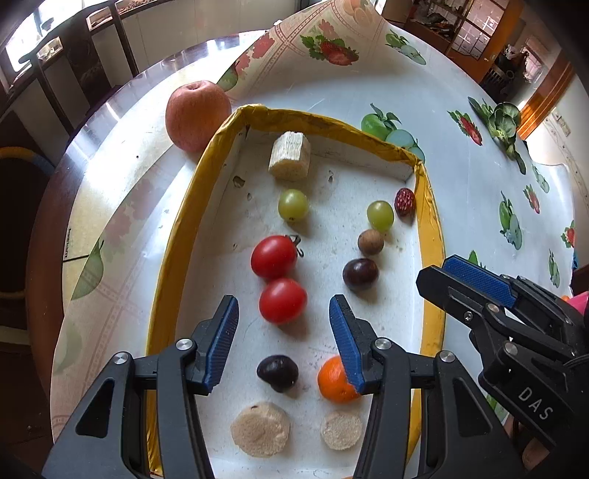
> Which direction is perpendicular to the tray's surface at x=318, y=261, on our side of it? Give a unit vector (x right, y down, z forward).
[0.16, -0.35, -0.92]
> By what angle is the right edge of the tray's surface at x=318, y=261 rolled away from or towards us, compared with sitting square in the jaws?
Away by 5°
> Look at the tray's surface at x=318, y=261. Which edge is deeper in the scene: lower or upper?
Upper
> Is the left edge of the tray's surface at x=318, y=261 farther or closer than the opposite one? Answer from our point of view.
Closer
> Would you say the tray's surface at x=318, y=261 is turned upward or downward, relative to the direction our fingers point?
Up
